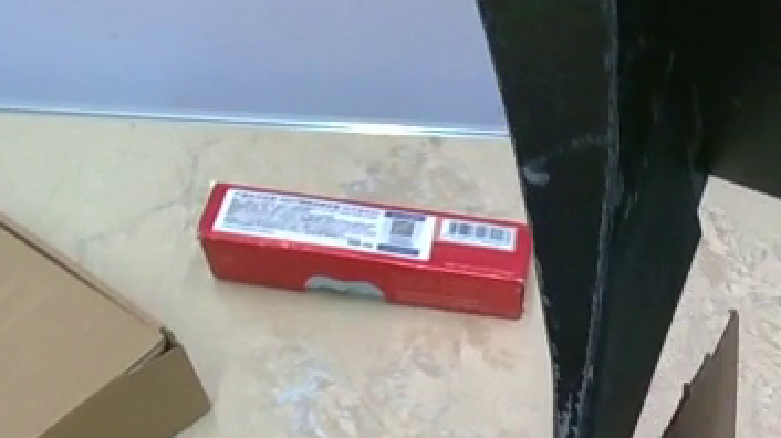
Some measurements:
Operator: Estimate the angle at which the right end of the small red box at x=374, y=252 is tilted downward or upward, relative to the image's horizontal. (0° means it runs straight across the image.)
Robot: Down by 9°
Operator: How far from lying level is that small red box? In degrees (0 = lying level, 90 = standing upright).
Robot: 2°
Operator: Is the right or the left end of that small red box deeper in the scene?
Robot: Left
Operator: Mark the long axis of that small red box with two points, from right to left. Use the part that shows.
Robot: x=529, y=276 and x=200, y=225
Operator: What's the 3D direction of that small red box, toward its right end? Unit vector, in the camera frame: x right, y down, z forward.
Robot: x=0.98, y=0.12, z=-0.17
